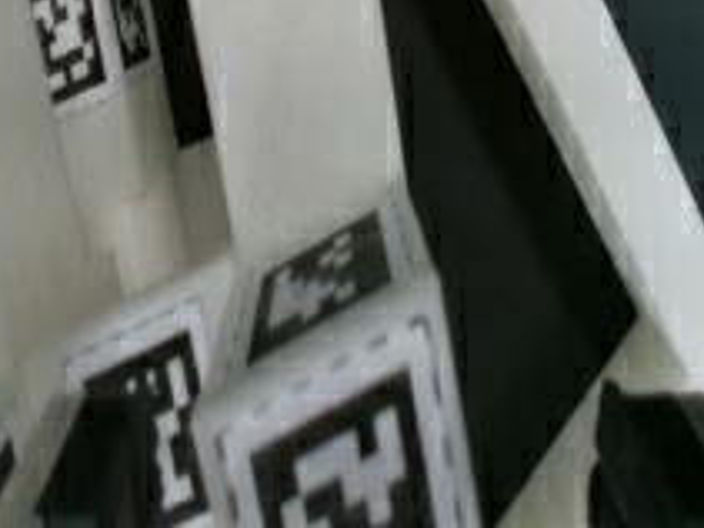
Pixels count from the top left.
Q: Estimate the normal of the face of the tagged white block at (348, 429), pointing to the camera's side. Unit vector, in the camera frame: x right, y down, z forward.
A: x=0.04, y=0.29, z=-0.96
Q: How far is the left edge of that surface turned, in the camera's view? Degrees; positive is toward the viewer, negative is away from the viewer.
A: 2
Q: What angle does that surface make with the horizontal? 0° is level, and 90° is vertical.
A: 1 degree
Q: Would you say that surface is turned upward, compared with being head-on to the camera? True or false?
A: false
